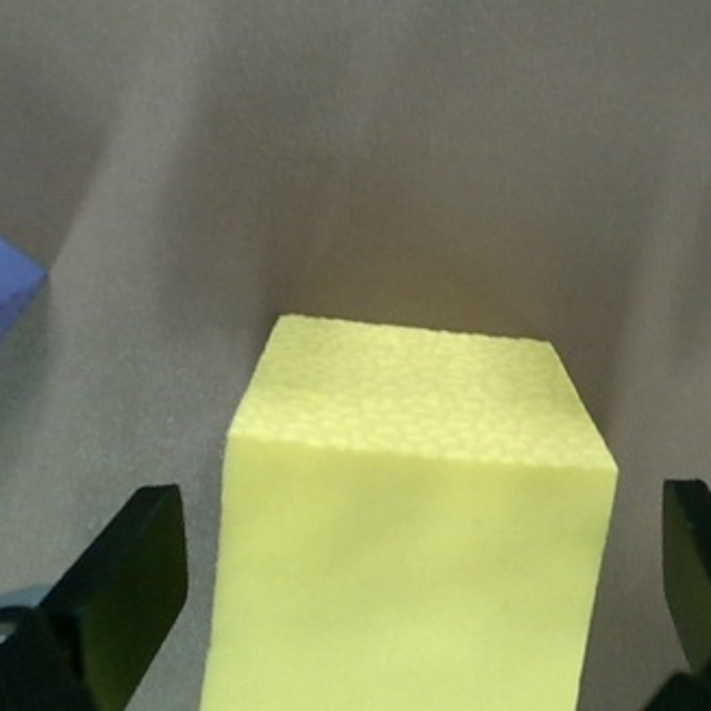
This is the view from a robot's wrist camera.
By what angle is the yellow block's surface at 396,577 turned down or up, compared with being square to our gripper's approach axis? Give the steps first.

Normal (right, down, forward): x=-0.03, y=0.32, z=-0.95
Fingers: x=0.13, y=-0.30, z=0.94
Result: Down by 1 deg

